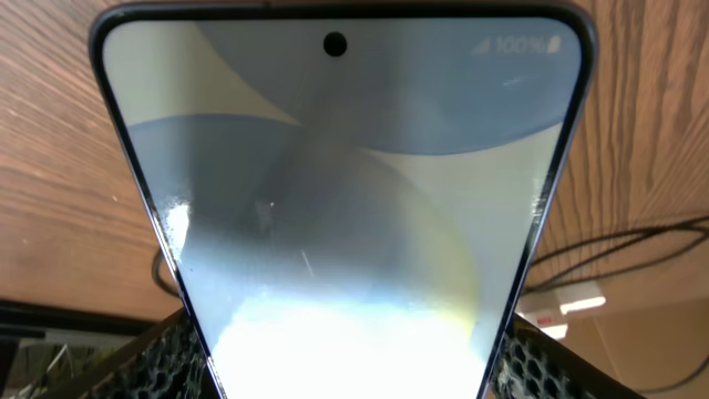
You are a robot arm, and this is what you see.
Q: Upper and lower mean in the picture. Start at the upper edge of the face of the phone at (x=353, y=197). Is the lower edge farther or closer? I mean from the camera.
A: Farther
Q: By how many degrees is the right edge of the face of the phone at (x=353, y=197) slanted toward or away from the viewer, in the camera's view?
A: 2 deg toward the viewer
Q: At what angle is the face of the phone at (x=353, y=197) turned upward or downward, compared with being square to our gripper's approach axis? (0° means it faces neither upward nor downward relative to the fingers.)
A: 4 deg downward
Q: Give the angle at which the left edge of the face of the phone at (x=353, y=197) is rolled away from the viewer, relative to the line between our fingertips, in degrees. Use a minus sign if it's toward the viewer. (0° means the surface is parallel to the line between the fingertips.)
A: 1
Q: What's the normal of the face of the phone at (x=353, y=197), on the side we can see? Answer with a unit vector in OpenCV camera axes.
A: (-0.03, 0.49, -0.87)
